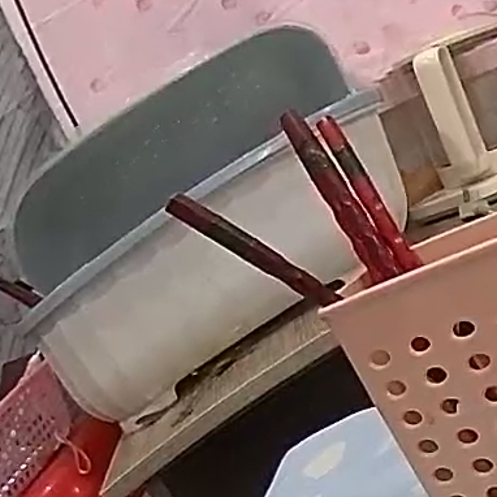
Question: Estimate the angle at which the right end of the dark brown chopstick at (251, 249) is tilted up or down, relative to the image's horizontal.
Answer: Down by 32°.

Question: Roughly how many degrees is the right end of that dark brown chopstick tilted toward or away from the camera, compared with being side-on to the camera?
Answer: Away from the camera by 6°.

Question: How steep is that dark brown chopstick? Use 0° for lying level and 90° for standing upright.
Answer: 65°.

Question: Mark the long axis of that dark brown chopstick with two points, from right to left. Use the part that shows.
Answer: (332, 302) and (170, 199)

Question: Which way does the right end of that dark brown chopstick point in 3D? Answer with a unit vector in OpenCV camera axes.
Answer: (0.82, 0.56, 0.10)

